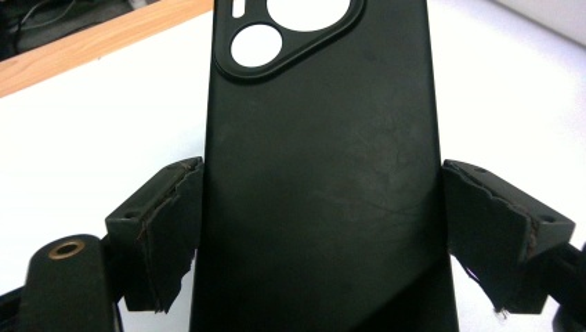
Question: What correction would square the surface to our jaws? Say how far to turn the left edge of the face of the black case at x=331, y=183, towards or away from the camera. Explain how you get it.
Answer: Normal (right, down, forward): x=-0.03, y=-0.16, z=-0.99
Line between the fingertips: x=1.00, y=0.00, z=0.00
Result: Turn it towards the camera by 2 degrees.

